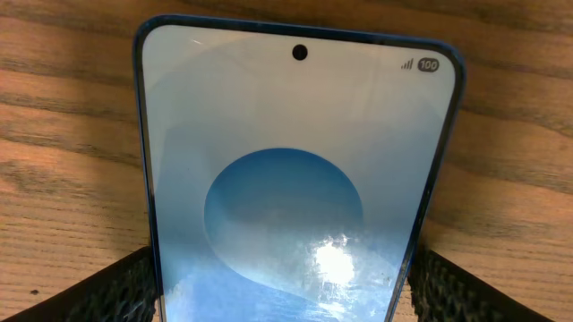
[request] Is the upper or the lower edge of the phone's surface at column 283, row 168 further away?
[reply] Lower
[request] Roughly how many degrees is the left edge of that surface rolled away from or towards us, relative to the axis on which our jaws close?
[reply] 0°
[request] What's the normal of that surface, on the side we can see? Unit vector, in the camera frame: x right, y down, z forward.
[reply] [-0.01, 0.36, -0.93]
